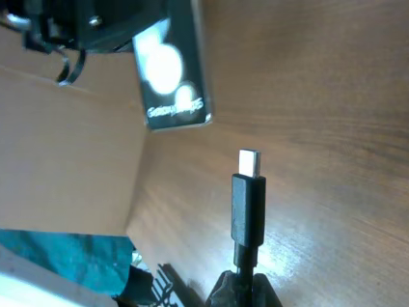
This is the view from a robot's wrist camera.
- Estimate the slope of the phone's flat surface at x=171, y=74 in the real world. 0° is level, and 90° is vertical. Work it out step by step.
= Normal (right, down, forward): (-0.66, 0.17, -0.74)
Up: (-0.87, -0.18, -0.45)
Result: 29 deg
